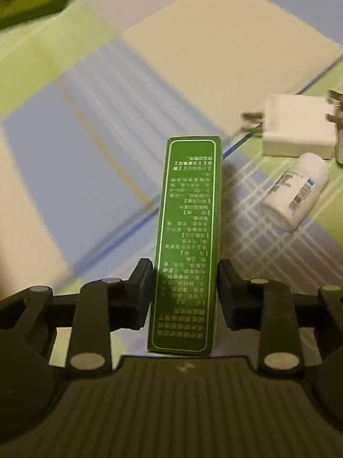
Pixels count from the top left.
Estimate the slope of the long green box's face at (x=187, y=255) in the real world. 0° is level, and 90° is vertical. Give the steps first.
Normal (right, down, forward): (-0.23, -0.31, -0.92)
Up: (-0.18, -0.28, -0.94)
Result: 4 deg
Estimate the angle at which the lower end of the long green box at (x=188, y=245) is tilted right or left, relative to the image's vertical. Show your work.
Ends: lower (x=181, y=354); upper (x=194, y=135)
Result: left by 3 deg
